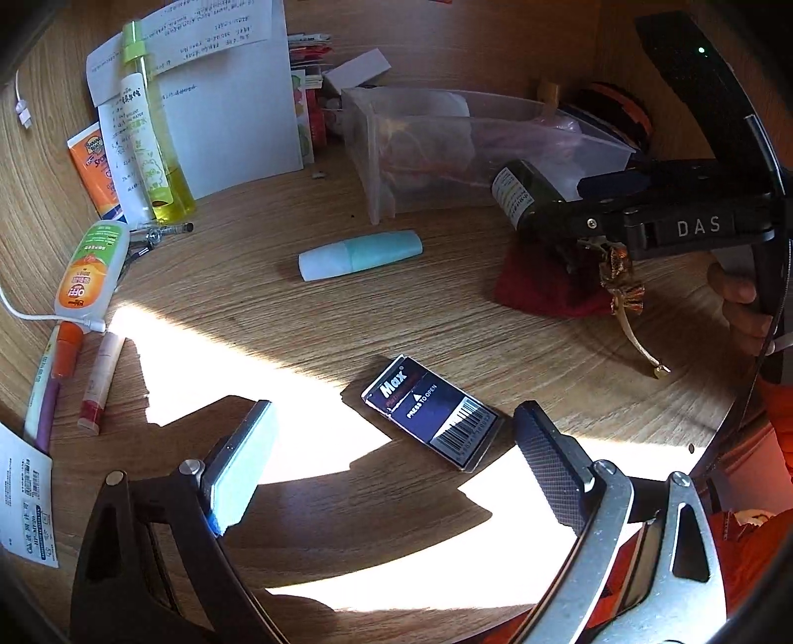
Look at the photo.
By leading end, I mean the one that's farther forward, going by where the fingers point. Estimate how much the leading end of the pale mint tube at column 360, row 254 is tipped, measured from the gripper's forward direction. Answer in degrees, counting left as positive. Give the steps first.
Ends: right column 421, row 241; left column 300, row 269
Axis, left to right (right, down, forward): [0.91, -0.28, 0.30]
Fingers: [-0.01, -0.27, 0.96]
Result: -68

